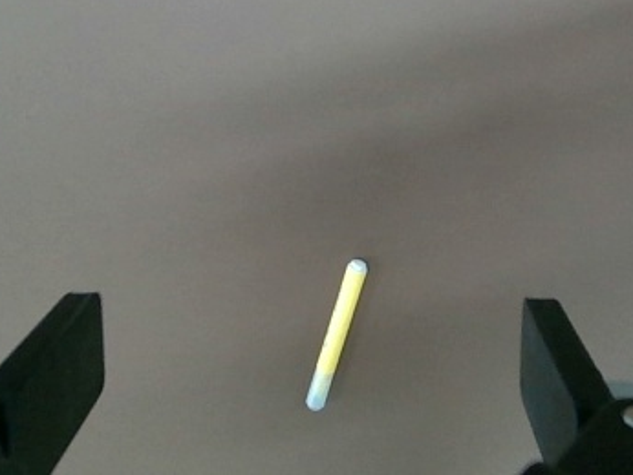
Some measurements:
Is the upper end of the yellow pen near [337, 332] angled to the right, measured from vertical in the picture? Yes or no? Yes
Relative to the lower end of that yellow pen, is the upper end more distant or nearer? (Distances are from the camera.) Nearer
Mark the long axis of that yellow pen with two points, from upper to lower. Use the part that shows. [360, 259] and [312, 410]
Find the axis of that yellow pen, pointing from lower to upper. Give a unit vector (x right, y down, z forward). (0.27, -0.87, -0.42)
